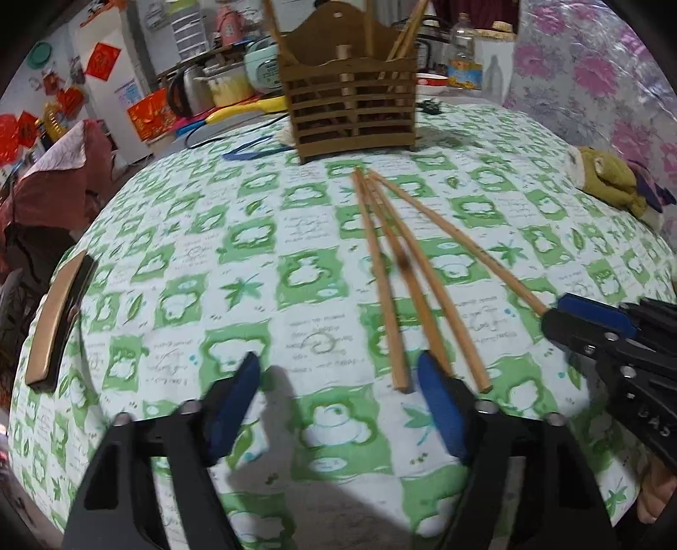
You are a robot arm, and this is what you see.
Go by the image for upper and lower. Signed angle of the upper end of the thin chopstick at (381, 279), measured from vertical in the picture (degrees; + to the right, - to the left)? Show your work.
Ends: upper (353, 169); lower (404, 391)
Result: -13
